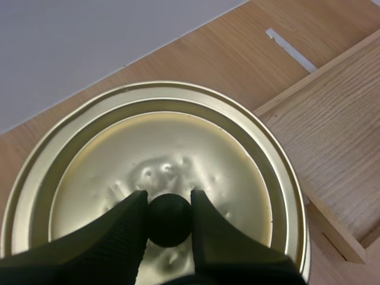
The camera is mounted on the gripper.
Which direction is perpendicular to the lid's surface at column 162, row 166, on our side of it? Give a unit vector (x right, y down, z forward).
(0.08, -0.19, -0.98)
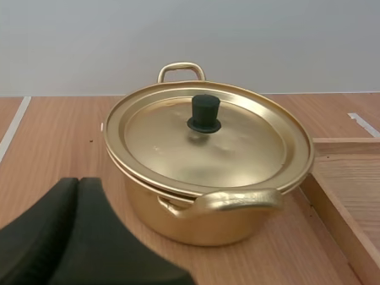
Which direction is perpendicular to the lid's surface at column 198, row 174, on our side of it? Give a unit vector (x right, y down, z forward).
(0.09, -0.80, -0.59)
